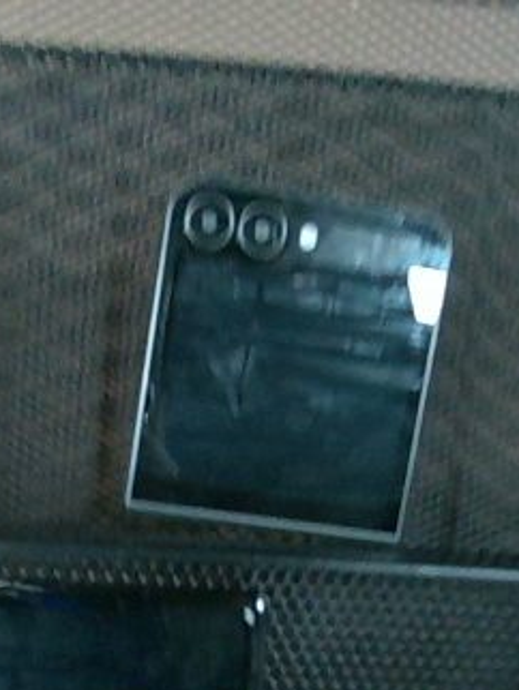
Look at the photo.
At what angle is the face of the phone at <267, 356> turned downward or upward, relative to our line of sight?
3° up

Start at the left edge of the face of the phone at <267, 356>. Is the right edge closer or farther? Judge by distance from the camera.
farther

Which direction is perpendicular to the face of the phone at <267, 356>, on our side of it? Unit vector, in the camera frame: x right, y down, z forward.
x=0.19, y=-0.06, z=-0.98

